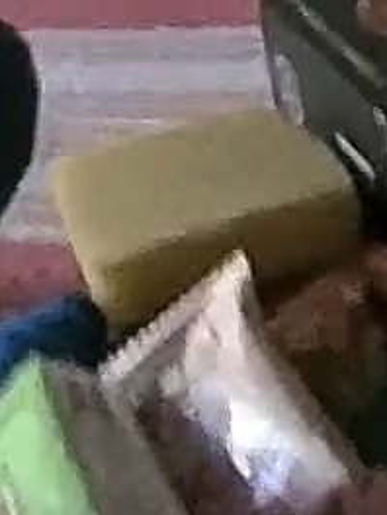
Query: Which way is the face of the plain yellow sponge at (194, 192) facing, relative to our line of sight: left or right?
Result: Left.
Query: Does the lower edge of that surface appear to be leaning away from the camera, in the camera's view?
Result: Nope.
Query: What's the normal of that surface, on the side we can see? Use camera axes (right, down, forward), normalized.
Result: [-0.21, -0.76, -0.62]
